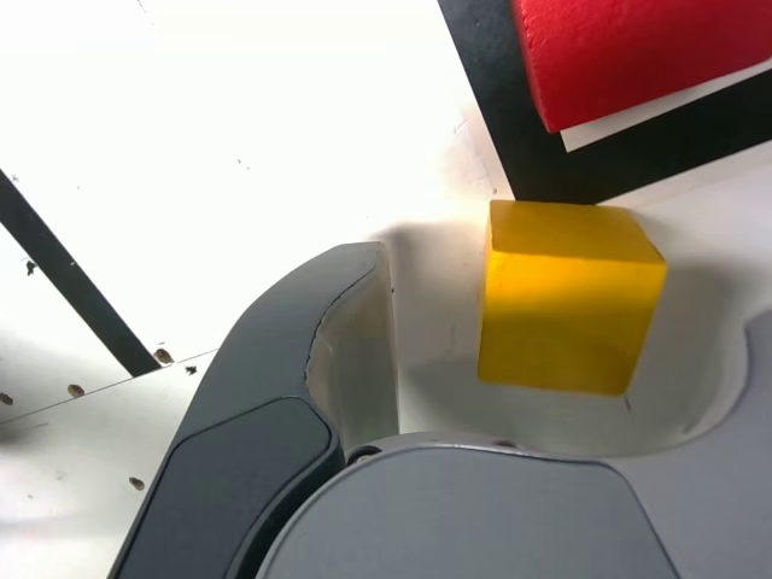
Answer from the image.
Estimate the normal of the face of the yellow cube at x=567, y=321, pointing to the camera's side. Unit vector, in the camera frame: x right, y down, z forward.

(-0.20, 0.46, -0.86)

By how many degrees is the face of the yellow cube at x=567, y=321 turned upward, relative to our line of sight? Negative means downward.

-31

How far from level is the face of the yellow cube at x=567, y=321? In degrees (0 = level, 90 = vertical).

1 deg

